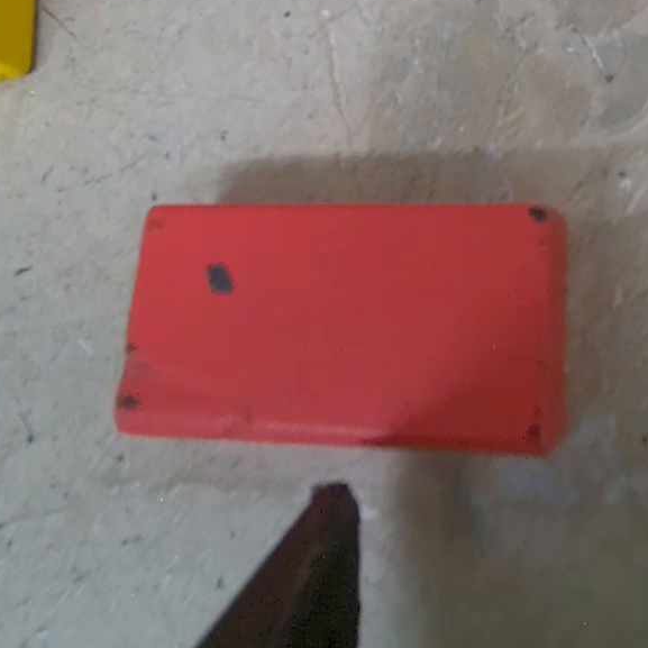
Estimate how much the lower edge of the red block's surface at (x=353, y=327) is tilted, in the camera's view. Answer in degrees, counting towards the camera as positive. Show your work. Normal (right, down, forward): [-0.45, -0.04, -0.89]
Result: 2
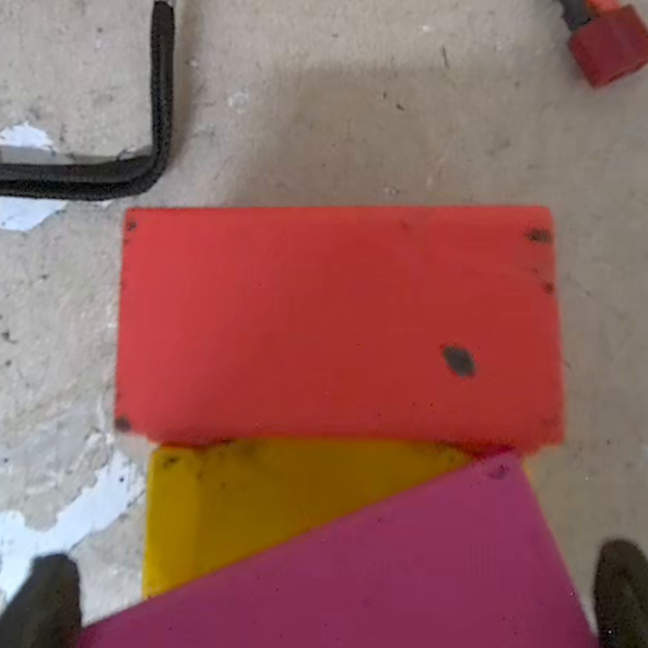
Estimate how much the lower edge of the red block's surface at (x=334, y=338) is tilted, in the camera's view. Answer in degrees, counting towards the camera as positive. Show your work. Normal (right, down, forward): [-0.08, 0.03, -1.00]
Result: -3
